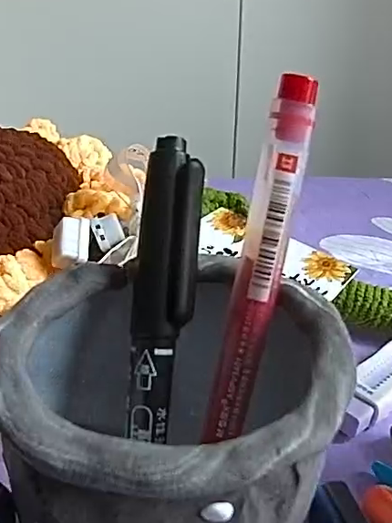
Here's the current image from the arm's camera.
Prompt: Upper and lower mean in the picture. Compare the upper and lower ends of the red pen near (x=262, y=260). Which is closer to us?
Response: the upper end

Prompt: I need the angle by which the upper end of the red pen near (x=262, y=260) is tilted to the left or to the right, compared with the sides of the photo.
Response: 13 degrees to the right

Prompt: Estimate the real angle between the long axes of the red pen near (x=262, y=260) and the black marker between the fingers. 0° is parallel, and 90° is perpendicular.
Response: 6 degrees

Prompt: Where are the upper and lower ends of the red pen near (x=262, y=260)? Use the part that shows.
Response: (x=302, y=74) and (x=216, y=445)

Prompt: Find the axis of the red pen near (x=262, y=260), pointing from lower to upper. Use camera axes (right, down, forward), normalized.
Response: [0.20, -0.96, -0.17]

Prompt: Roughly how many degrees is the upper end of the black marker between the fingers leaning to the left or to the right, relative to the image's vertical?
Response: 6 degrees to the right

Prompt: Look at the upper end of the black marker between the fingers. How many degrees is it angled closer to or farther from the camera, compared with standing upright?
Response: 20 degrees farther from the camera

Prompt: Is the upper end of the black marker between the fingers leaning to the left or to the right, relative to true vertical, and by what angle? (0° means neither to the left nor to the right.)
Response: 5 degrees to the right

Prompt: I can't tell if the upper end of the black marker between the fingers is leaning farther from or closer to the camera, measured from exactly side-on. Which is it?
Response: closer to the camera

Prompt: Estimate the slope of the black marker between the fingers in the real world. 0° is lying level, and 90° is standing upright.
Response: 69 degrees

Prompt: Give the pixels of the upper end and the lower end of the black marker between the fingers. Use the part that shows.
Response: (x=176, y=136) and (x=145, y=442)

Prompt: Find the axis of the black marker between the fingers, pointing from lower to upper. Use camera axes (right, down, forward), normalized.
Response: [0.11, -0.99, -0.11]

